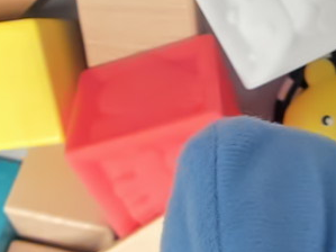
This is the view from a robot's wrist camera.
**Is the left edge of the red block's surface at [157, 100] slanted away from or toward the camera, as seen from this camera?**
Away

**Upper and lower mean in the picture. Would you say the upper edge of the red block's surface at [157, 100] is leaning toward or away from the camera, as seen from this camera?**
Away

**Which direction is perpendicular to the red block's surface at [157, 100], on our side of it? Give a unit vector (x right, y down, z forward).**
(-0.33, -0.74, -0.58)

